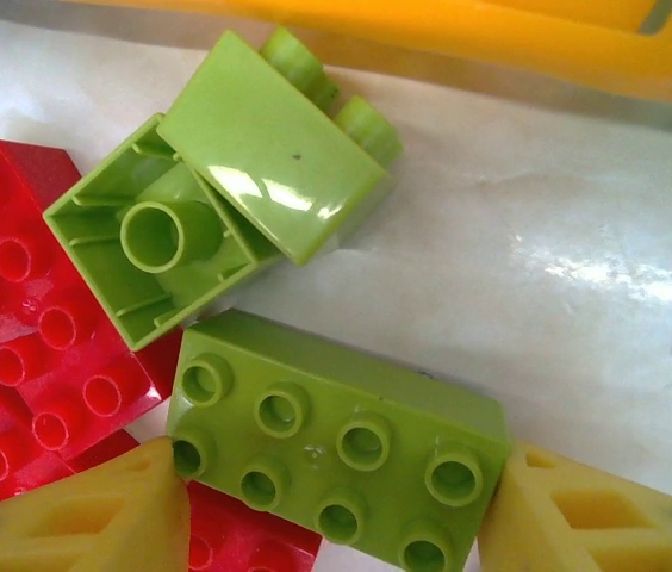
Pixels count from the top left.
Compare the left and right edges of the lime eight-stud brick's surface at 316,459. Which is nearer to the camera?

The right edge

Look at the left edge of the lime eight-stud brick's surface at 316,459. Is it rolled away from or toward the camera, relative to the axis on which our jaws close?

Away from the camera

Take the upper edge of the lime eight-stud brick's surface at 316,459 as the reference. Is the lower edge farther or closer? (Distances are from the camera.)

Farther

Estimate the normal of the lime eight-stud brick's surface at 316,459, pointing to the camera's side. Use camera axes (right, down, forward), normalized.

(-0.21, 0.10, -0.97)

